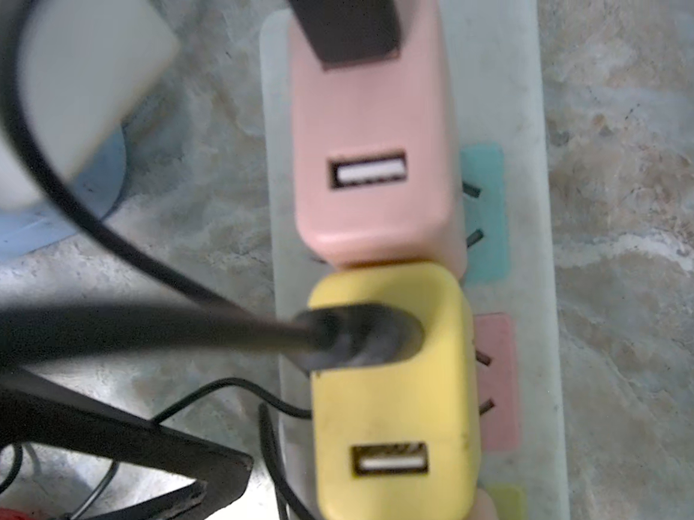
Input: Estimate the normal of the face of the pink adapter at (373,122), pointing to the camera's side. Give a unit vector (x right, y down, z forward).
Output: [-0.24, -0.19, -0.95]
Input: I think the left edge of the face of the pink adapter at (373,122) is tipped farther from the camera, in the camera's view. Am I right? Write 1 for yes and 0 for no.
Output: 1
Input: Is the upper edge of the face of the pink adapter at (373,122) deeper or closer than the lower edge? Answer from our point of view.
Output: deeper
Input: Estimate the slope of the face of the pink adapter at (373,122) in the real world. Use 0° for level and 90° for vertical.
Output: 2 degrees
